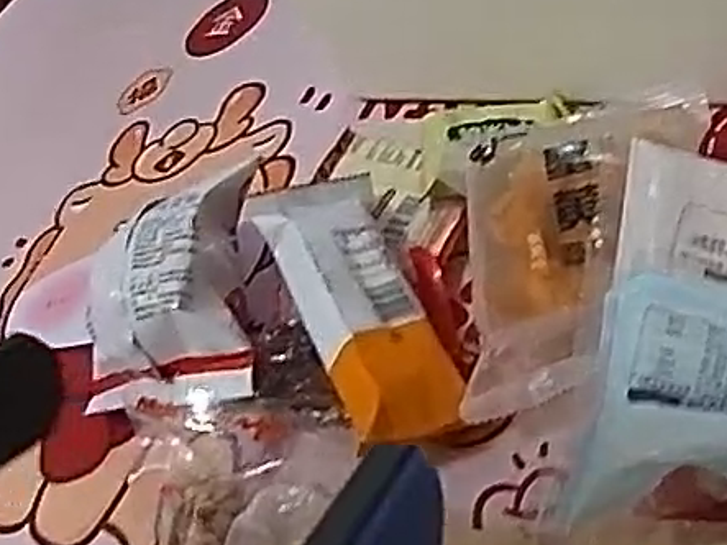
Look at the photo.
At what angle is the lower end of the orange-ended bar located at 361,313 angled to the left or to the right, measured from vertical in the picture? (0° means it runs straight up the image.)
To the right by 27 degrees.

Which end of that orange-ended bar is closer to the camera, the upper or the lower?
The lower end.

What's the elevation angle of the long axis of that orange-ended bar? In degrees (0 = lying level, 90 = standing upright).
9 degrees.

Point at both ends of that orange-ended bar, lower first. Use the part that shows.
429,440 and 298,183

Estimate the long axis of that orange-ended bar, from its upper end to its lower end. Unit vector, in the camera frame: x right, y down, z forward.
[0.36, 0.68, -0.64]

